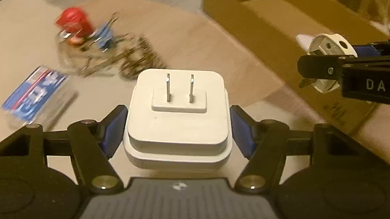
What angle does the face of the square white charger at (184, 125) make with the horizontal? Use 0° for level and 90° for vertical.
3°.
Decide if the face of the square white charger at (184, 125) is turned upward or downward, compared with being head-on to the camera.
Up.
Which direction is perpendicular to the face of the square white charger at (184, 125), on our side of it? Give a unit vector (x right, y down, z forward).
[0.05, -0.62, -0.78]
